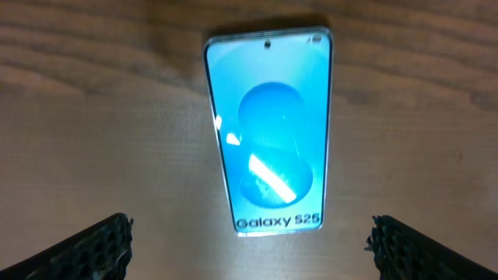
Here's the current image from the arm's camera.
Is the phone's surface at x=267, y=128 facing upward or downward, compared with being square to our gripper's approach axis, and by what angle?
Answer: Down by 2°.
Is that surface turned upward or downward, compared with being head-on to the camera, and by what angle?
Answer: Down by 25°.
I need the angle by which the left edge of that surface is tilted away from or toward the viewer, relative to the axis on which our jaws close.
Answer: Toward by 2°.
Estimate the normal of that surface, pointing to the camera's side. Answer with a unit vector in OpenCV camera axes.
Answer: [0.03, 0.46, -0.89]
